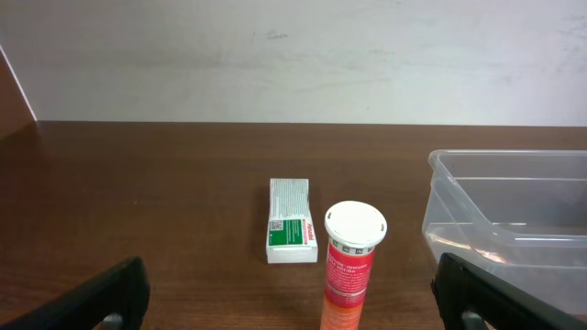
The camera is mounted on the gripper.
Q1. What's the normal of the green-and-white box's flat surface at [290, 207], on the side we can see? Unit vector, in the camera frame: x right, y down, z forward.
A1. (0.00, -0.85, -0.52)

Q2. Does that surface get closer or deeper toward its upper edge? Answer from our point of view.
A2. Deeper

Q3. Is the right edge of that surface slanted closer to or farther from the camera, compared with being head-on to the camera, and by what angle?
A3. 0 deg

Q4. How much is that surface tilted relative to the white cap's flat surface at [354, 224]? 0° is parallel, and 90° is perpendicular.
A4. 6 deg

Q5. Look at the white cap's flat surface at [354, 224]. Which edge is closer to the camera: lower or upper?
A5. Lower

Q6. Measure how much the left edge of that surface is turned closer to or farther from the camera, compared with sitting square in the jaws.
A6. 0 deg

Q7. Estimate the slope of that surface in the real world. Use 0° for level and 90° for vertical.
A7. 6 deg

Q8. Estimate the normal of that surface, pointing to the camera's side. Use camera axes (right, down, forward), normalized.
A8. (0.01, -0.79, -0.61)

